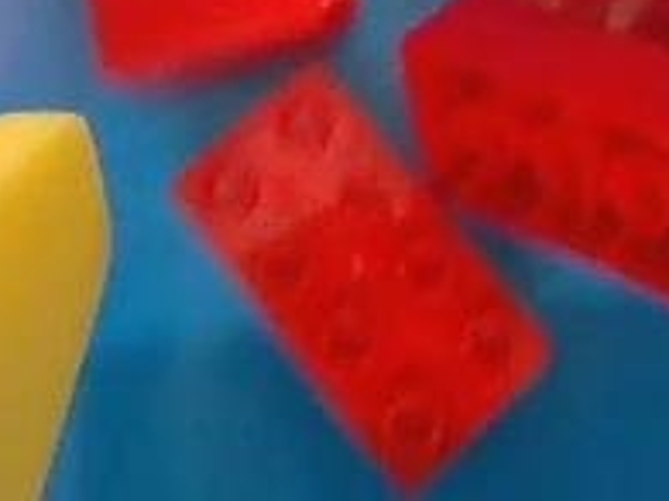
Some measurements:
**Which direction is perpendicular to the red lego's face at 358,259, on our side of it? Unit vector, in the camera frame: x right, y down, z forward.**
[-0.16, -0.08, -0.98]

